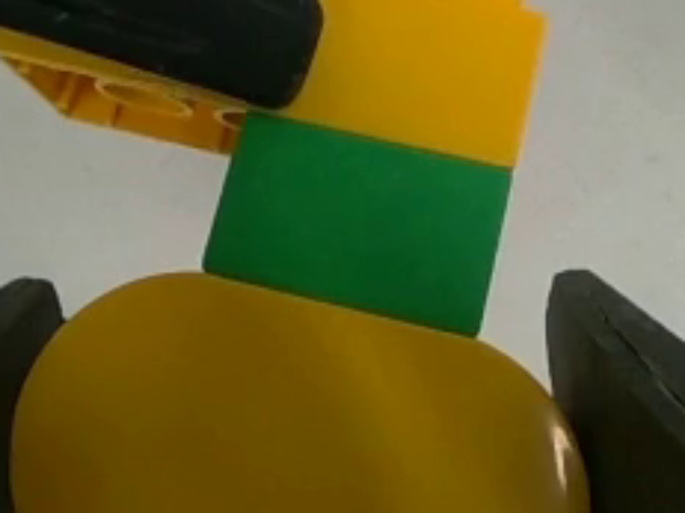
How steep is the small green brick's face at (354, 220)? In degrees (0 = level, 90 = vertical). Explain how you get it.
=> Normal (right, down, forward): (0.00, -0.13, -0.99)
Up: (-0.22, -0.08, -0.97)
Result: 13°
